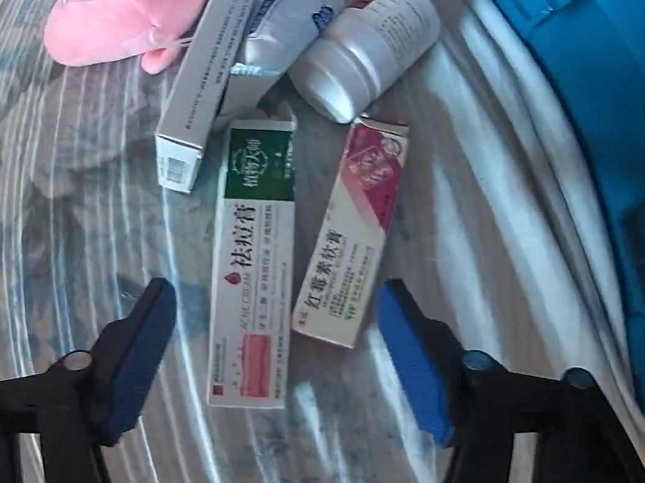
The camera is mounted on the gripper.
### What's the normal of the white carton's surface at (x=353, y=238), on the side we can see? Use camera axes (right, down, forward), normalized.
[0.06, -0.17, -0.98]

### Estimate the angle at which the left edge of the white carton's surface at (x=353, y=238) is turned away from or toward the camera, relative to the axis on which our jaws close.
away by 3 degrees

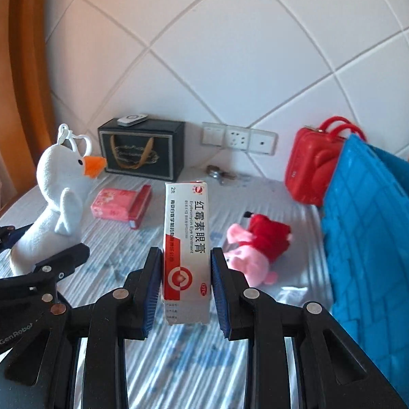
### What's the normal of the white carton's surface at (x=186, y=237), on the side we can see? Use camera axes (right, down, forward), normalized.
[0.06, -0.34, -0.94]

